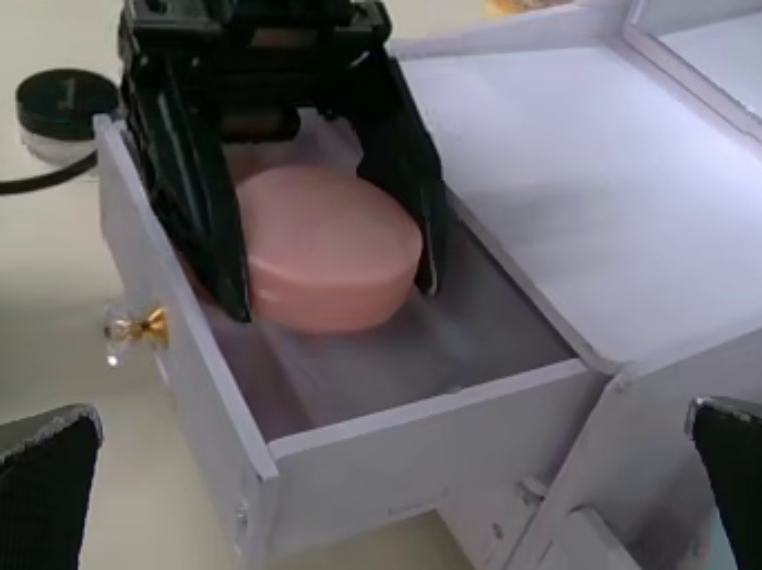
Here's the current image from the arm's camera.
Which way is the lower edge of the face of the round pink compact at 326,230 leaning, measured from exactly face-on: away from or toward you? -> toward me
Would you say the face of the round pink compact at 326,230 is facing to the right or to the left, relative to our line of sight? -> to the right
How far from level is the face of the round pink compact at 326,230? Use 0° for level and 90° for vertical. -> 7 deg
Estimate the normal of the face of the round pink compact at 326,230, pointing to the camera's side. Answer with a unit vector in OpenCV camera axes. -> [0.28, -0.67, -0.69]
